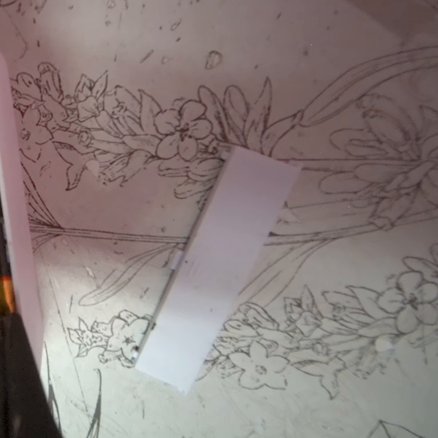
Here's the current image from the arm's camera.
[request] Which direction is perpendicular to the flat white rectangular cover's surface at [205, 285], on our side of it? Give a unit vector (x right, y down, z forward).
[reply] [0.40, 0.29, -0.87]
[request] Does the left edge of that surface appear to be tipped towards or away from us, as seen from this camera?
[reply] towards
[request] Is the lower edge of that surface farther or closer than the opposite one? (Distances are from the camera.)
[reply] farther
